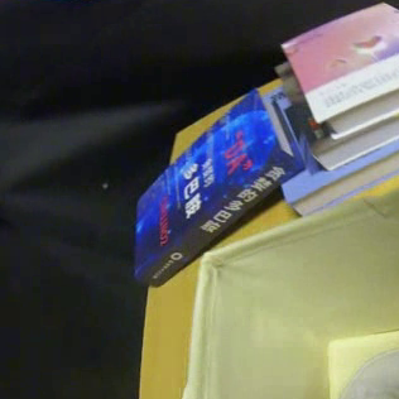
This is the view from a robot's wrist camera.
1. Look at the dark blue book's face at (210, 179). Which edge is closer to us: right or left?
Right.
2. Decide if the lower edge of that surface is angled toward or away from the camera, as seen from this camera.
Toward.
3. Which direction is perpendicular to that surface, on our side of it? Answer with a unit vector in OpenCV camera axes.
x=-0.80, y=-0.39, z=-0.46
